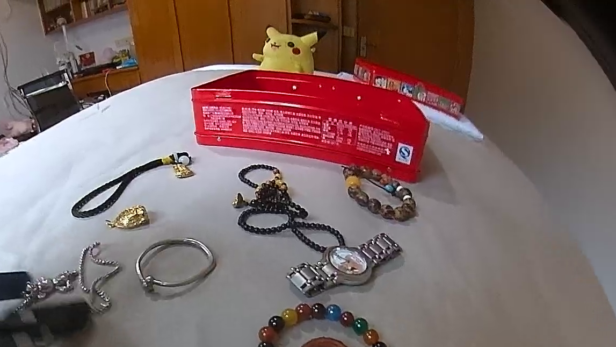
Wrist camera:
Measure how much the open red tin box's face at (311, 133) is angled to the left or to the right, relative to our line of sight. 8° left
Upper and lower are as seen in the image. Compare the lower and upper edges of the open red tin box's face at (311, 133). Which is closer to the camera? Upper
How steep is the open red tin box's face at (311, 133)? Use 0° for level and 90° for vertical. 88°
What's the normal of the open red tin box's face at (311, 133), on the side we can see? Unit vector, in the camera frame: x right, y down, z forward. (-0.16, 0.35, -0.92)
